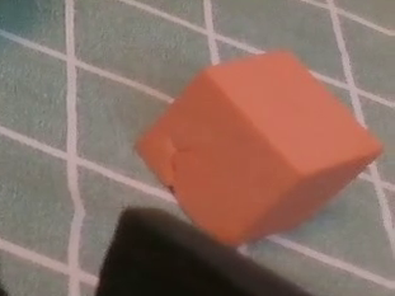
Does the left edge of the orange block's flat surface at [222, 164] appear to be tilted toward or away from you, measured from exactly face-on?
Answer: away
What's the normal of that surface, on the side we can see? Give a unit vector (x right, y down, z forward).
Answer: (-0.58, 0.22, -0.78)
